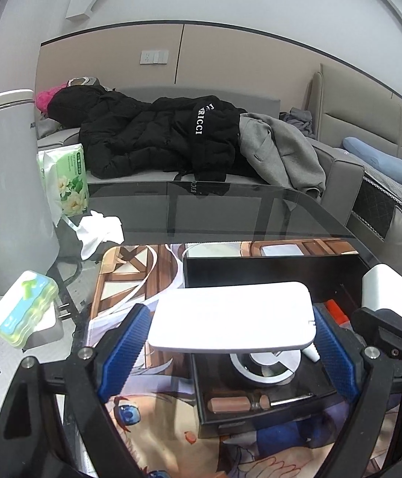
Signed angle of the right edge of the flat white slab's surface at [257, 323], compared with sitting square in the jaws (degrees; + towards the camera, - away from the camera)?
5
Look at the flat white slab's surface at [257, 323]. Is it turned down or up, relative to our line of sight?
up
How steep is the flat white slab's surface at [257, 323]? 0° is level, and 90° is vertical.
13 degrees
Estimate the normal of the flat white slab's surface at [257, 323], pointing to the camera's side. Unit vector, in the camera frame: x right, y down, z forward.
x=-0.15, y=-0.78, z=-0.61
